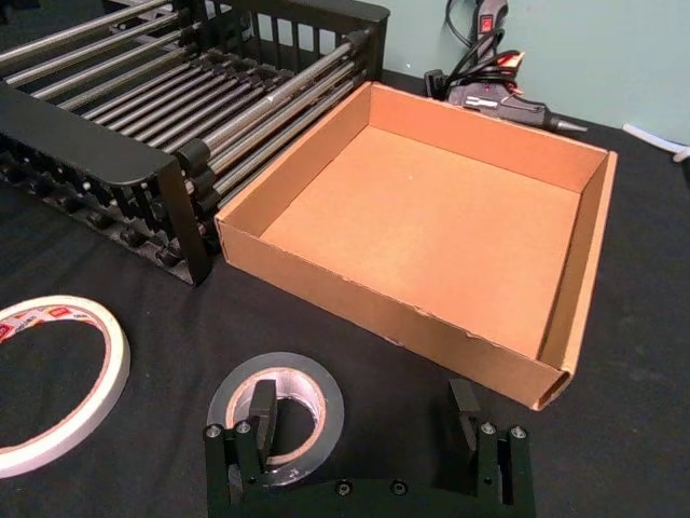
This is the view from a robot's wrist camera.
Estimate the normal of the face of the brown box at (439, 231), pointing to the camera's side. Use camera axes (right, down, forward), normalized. (0.03, -0.67, -0.74)
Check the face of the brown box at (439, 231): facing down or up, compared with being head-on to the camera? Up
